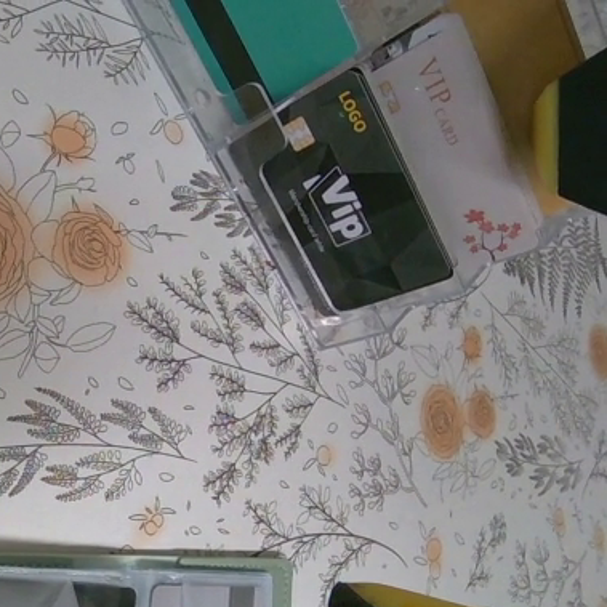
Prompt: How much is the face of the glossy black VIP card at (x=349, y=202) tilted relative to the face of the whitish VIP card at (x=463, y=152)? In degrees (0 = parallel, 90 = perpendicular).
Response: 21 deg.

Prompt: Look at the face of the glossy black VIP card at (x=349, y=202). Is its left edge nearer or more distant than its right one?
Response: More distant.

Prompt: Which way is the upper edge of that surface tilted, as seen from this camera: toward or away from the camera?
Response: Toward.

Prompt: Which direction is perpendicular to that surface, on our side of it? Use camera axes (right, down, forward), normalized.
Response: (-0.22, 0.44, -0.87)

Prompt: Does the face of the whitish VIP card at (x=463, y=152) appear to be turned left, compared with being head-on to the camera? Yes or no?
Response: No.

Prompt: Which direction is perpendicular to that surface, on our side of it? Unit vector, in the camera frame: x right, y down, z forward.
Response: (0.11, 0.28, -0.95)

